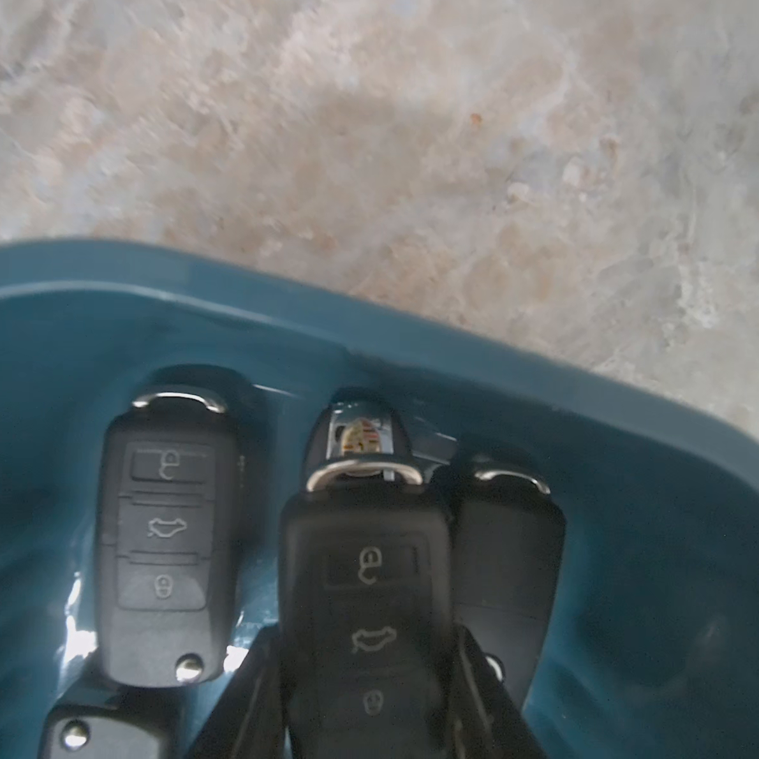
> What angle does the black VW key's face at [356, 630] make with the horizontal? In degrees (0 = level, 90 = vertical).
9°
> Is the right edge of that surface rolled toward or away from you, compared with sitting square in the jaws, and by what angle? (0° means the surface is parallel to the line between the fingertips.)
Away from me by 6°
